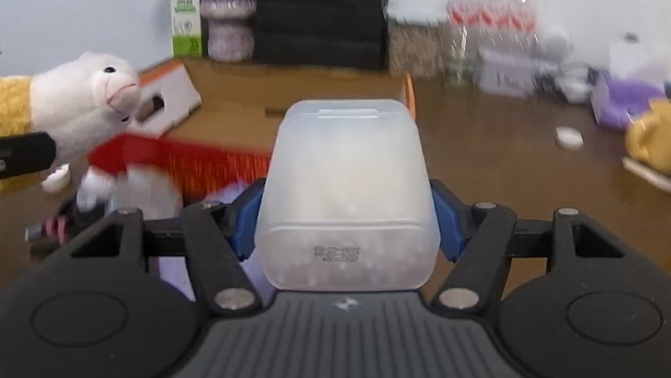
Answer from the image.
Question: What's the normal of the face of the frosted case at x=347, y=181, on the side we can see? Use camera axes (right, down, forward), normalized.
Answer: (-0.02, -0.69, -0.72)

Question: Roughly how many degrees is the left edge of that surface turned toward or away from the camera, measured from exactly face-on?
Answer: 0 degrees

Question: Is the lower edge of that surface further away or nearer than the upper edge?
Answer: Nearer

